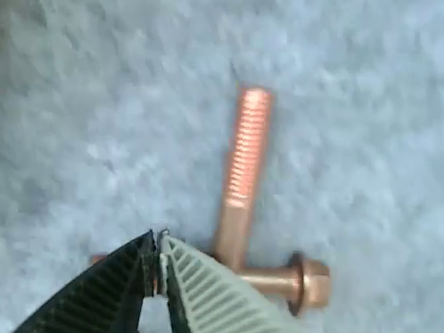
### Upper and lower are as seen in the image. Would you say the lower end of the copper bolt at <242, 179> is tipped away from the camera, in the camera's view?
yes

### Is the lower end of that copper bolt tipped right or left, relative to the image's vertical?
left

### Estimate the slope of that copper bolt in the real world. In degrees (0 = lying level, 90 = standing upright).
0 degrees

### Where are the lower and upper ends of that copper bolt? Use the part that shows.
<227, 269> and <258, 87>

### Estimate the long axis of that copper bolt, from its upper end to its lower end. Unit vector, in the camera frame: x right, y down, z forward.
(-0.12, 0.88, 0.45)

